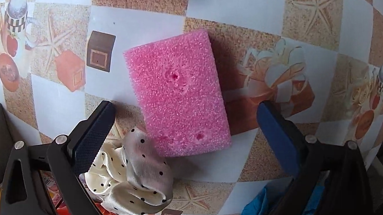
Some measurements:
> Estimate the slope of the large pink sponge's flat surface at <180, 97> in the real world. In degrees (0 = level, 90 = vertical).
5 deg
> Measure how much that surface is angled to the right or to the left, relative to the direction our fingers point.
to the left by 6 deg
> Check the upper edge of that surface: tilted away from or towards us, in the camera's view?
towards us
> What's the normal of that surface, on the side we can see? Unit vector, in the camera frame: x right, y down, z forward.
[-0.06, 0.41, -0.91]
